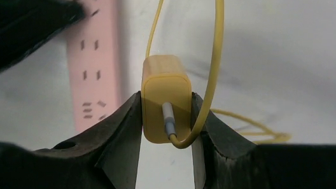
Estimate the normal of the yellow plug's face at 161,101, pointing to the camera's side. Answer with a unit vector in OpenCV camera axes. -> x=0.01, y=0.37, z=-0.93
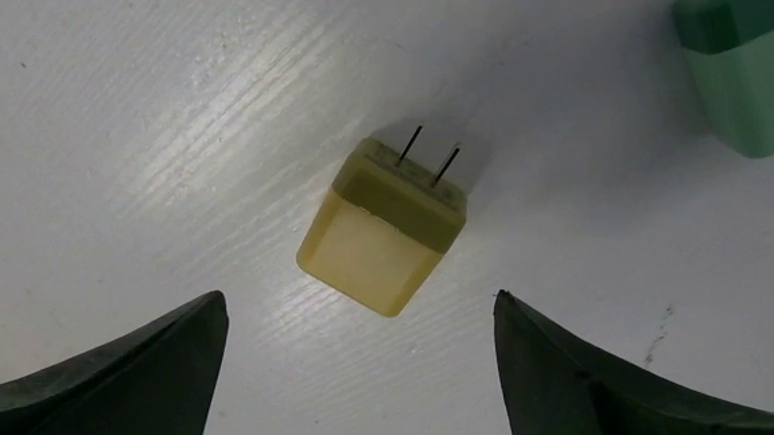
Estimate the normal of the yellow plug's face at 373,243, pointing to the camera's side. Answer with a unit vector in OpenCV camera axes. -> x=-0.19, y=0.39, z=-0.90
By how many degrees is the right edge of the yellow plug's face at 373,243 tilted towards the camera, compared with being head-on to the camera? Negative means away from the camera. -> 14
